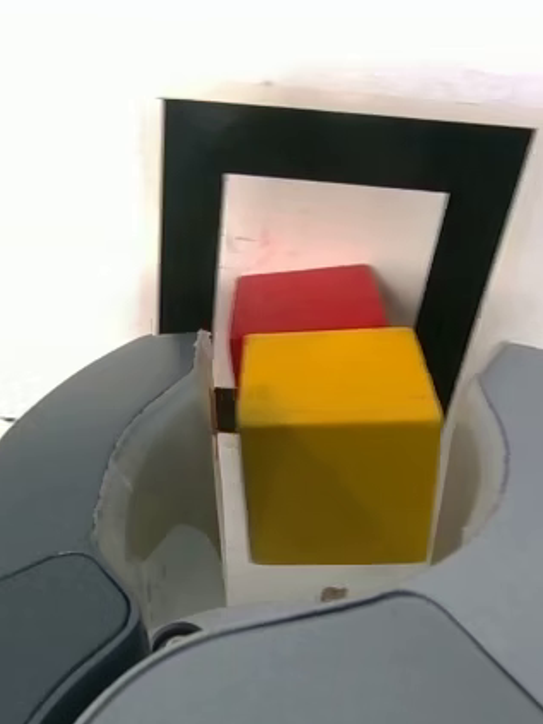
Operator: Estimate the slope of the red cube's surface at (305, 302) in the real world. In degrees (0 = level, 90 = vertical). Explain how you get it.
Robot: Normal (right, down, forward): (-0.08, -0.84, -0.53)
Up: (-0.01, 0.49, -0.87)
Result: 87 degrees
